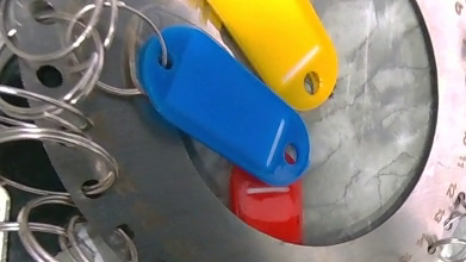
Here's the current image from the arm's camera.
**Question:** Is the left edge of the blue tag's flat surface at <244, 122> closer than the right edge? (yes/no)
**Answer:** yes

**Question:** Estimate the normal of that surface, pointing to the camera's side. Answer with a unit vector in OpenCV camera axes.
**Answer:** (0.60, -0.09, -0.80)

